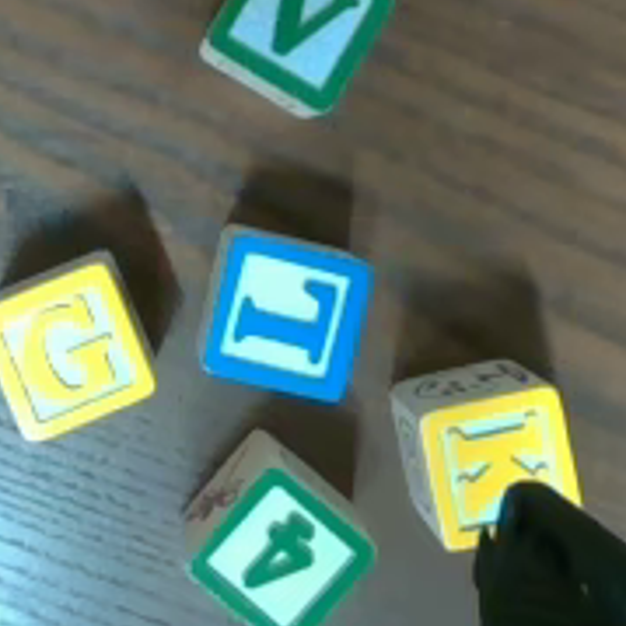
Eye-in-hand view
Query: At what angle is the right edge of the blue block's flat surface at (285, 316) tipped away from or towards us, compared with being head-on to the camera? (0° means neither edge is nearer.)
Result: 7 degrees away
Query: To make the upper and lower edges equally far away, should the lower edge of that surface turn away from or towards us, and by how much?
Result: Turn it 8 degrees towards us
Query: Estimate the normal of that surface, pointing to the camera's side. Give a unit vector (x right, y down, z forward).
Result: x=0.15, y=0.13, z=-0.98
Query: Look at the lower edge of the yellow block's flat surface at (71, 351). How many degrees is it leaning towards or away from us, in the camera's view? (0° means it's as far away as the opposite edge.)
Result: 11 degrees away
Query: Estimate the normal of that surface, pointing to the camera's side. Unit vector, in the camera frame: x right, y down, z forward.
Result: x=0.14, y=0.15, z=-0.98
